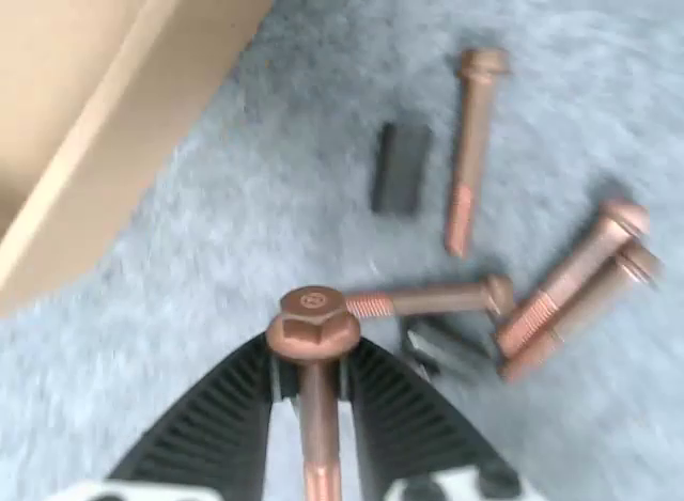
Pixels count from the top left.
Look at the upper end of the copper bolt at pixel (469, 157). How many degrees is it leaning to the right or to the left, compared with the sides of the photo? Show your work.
Ends: upper (487, 48); lower (454, 255)
Result: 9 deg to the right
